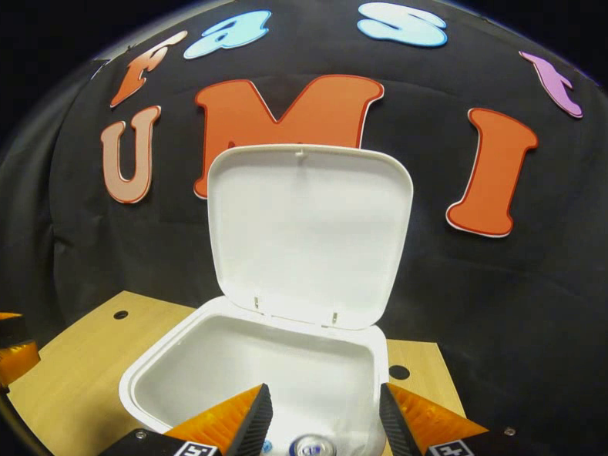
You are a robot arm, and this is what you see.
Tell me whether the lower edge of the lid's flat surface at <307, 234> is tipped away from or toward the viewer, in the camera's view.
away from the viewer
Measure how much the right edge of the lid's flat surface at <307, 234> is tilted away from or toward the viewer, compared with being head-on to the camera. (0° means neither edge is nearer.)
16 degrees toward the viewer
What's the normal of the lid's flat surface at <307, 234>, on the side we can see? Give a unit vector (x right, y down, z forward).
[-0.29, 0.23, -0.93]
